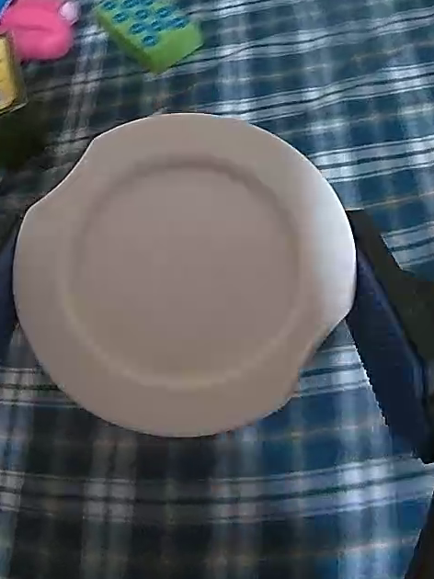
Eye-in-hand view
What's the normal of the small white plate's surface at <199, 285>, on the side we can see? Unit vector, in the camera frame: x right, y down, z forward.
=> x=-0.04, y=-0.22, z=-0.97
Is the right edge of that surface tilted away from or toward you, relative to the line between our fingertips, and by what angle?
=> Toward me by 5 deg.
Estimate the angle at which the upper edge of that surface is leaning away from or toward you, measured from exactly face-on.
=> Away from me by 13 deg.
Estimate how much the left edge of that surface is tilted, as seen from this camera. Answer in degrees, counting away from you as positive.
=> 4
